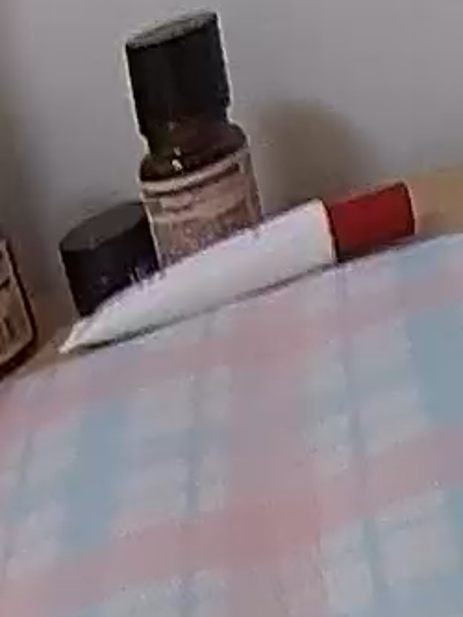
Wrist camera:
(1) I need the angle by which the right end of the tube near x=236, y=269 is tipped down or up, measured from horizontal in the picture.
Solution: 22 degrees up
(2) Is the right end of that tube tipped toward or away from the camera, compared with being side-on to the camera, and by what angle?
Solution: 3 degrees toward
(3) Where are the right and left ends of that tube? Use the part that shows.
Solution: x=414, y=203 and x=65, y=347
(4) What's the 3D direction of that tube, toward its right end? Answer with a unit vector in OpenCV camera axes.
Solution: [0.94, -0.33, -0.07]
